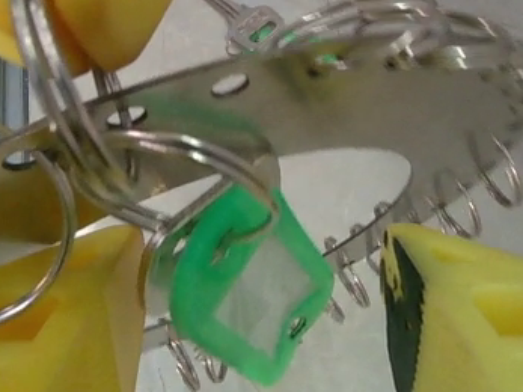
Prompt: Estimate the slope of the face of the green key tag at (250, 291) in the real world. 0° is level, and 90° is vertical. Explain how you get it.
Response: Normal (right, down, forward): [0.64, 0.46, -0.61]
Up: [-0.12, -0.34, -0.93]
Result: 70 degrees.

